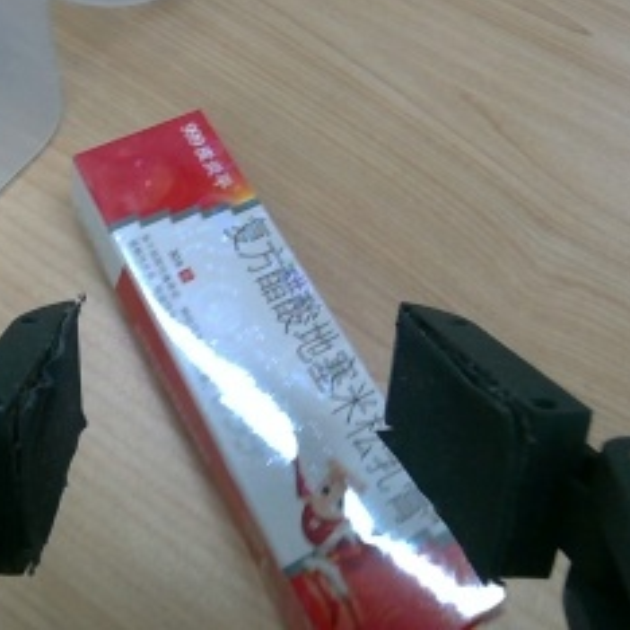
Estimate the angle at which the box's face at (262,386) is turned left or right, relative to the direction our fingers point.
1° left.
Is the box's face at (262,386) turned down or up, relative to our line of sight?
Up.
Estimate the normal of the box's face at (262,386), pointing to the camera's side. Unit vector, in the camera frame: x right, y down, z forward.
[0.20, -0.36, -0.91]
